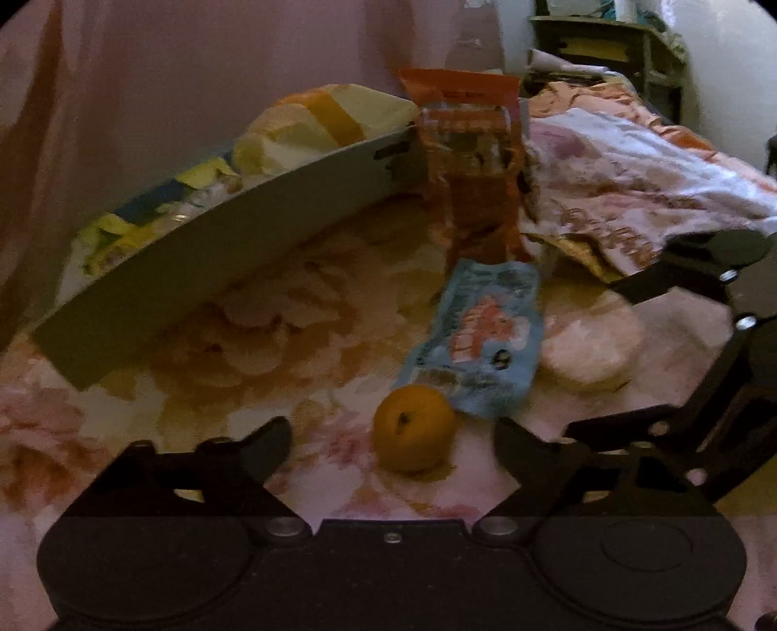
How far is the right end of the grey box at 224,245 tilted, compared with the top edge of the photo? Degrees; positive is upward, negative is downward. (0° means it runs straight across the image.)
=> 31
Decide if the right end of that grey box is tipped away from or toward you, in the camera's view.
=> Away
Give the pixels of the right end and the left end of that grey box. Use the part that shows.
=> 419,151 and 52,372
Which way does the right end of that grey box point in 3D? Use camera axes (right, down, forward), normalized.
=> x=0.72, y=-0.54, z=0.45
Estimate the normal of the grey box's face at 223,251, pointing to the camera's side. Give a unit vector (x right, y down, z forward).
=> x=0.69, y=0.46, z=-0.56
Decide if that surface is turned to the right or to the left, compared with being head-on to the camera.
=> Right
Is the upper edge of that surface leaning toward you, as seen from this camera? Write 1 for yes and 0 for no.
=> 1
